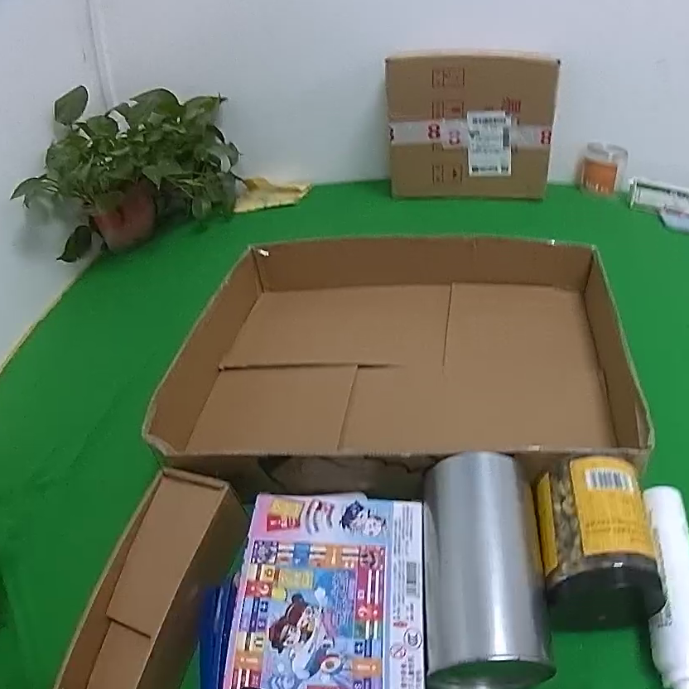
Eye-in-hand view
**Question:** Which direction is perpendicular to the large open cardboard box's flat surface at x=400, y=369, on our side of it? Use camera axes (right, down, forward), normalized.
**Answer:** (-0.17, -0.80, -0.57)

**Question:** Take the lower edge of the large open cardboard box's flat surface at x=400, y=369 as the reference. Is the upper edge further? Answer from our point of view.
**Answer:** yes

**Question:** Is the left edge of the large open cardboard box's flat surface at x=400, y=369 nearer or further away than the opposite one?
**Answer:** further away

